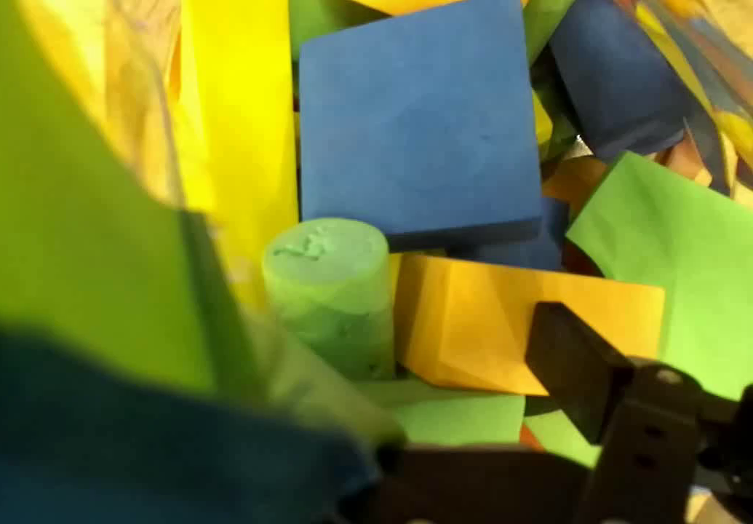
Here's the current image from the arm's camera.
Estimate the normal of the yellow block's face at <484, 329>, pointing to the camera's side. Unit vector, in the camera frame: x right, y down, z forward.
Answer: (0.17, -0.07, -0.98)
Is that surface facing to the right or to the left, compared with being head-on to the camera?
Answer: right
